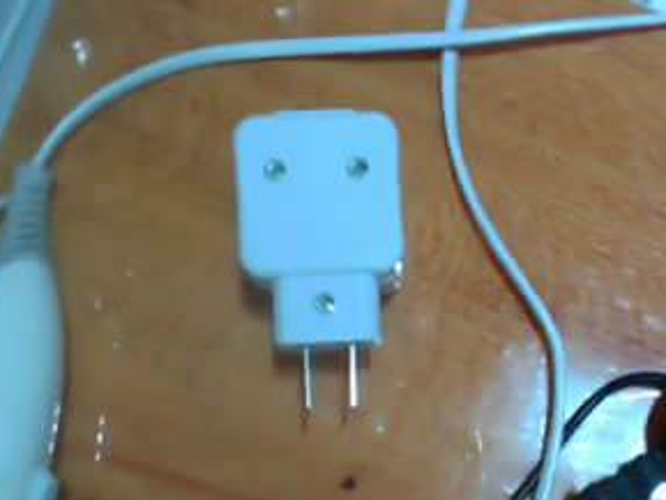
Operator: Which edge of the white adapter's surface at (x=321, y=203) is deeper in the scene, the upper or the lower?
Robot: upper
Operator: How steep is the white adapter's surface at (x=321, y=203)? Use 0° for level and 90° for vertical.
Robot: 2°
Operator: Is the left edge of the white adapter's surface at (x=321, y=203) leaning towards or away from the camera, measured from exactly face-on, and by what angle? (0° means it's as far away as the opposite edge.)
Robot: away by 6°
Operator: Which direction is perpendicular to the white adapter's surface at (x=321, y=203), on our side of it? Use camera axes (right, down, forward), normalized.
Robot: x=-0.10, y=-0.24, z=-0.97
